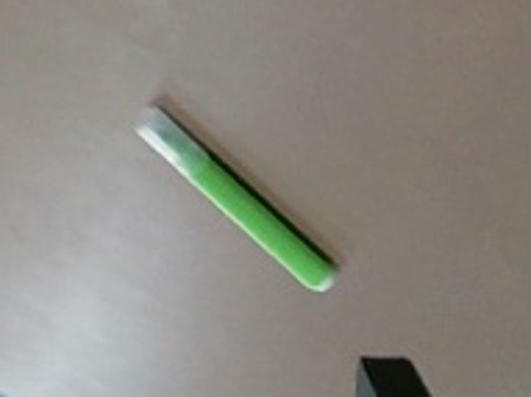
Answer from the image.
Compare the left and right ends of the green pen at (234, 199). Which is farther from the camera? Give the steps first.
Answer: Ends: right (331, 285); left (142, 116)
Axis, left to right (right, down, forward): [0.67, 0.60, 0.44]
Result: right
